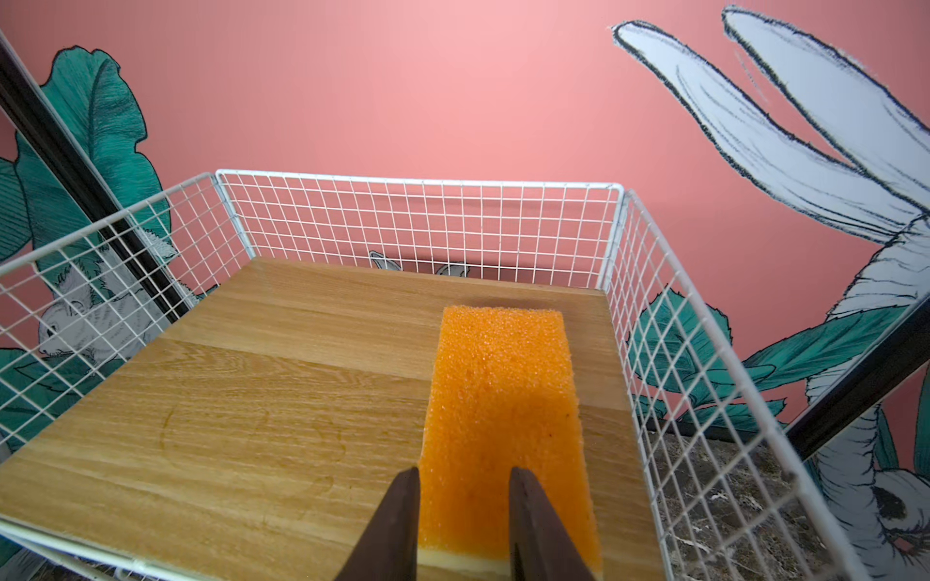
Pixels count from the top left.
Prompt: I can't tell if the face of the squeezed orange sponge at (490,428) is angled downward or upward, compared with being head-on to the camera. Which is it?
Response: Up.

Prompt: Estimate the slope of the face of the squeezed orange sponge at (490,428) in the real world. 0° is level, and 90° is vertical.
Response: 3°.

